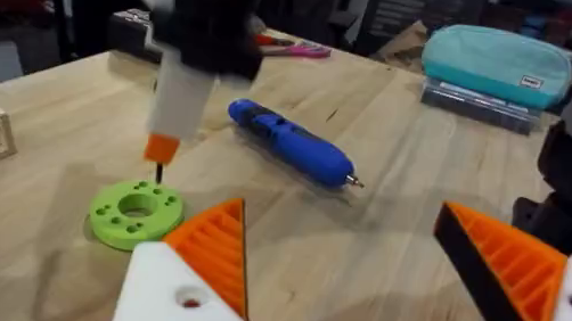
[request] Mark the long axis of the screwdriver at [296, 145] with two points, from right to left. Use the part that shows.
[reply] [364, 187] and [230, 104]
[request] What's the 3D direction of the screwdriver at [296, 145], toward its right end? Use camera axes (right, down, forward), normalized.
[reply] (0.70, 0.46, -0.55)
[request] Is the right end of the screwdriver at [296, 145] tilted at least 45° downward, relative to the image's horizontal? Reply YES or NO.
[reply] NO
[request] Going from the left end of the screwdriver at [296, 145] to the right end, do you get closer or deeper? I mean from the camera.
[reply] closer
